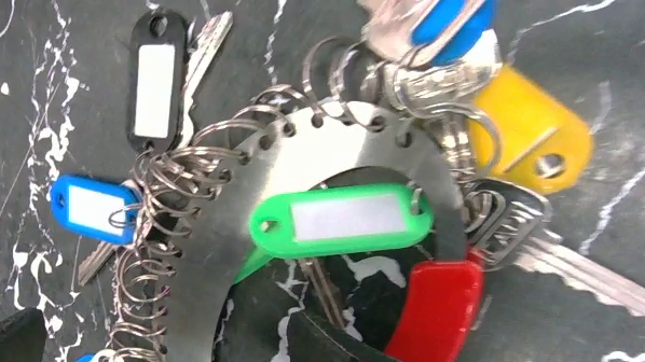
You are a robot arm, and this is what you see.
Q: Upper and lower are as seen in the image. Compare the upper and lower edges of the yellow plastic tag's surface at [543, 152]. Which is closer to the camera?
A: The upper edge
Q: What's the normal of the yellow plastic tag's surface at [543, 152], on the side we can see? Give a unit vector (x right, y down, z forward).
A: x=0.01, y=0.24, z=-0.97
